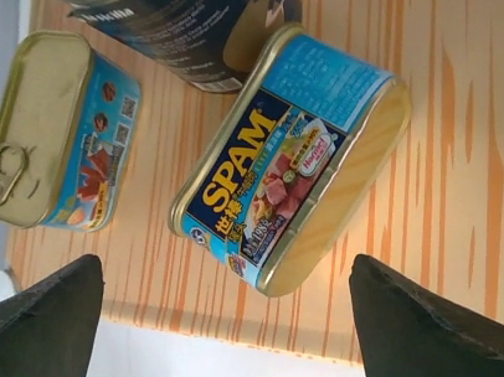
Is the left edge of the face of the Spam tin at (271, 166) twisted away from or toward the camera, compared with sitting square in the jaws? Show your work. Normal (right, down, forward): x=-0.41, y=-0.17, z=-0.89
Line between the fingertips: x=1.00, y=0.00, z=0.05
Result: Away.
